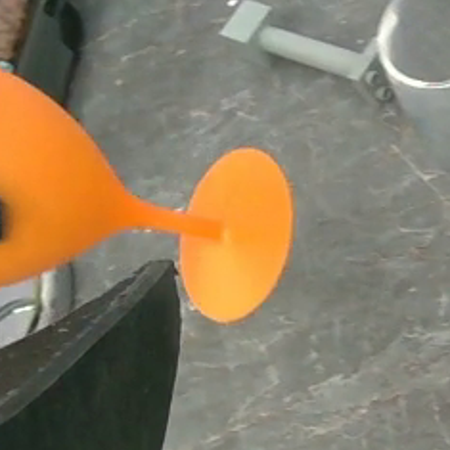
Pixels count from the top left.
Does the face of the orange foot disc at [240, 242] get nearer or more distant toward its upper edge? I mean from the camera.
more distant
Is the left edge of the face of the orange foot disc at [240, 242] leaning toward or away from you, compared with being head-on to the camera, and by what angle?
away from me by 39°
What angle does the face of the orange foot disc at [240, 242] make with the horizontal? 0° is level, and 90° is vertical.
16°
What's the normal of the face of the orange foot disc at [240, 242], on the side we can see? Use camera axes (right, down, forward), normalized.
x=-0.64, y=-0.17, z=-0.75
